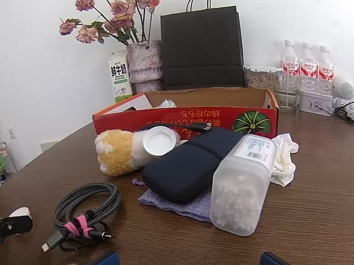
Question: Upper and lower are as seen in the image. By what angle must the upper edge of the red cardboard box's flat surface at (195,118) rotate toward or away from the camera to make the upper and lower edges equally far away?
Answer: turn it 19 degrees away from the camera

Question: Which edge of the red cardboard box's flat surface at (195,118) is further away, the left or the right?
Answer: left

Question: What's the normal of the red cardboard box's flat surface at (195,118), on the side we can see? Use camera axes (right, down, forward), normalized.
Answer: [-0.30, 0.38, -0.87]

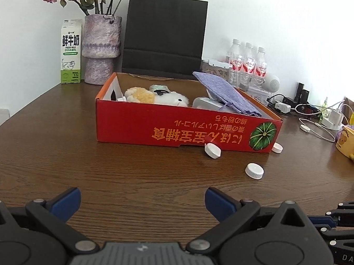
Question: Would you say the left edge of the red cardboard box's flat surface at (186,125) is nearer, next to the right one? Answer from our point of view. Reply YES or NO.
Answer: YES

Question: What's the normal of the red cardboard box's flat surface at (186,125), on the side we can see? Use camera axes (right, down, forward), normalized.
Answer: [0.16, 0.50, -0.85]

